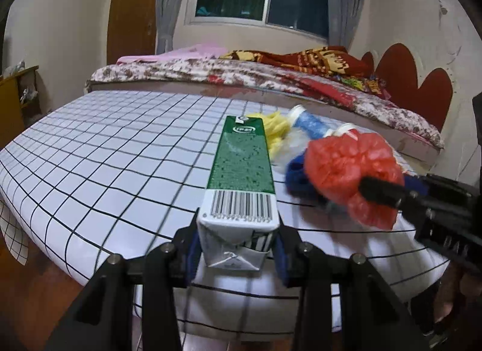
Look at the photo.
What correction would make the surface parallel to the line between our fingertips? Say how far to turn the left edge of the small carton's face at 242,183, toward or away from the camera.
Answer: Turn it away from the camera by 2 degrees.
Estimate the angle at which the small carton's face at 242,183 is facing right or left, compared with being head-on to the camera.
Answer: Right by 6 degrees.
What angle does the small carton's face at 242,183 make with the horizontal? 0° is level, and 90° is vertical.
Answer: 5 degrees.
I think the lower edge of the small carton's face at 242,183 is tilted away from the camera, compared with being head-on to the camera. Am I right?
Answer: No.
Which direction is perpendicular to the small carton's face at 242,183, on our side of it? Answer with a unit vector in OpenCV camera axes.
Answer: (0.06, -0.77, -0.63)
